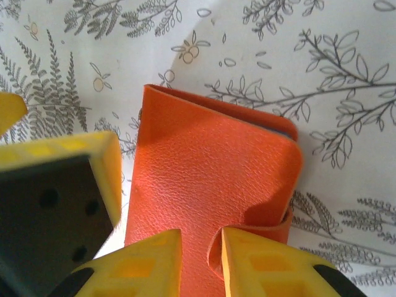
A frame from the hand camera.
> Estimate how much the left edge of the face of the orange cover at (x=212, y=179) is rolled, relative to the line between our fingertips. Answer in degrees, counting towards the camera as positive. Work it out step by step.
Normal (right, down, forward): (-0.52, 0.13, -0.84)
Line between the fingertips: (1.00, -0.02, -0.01)
Result: -31
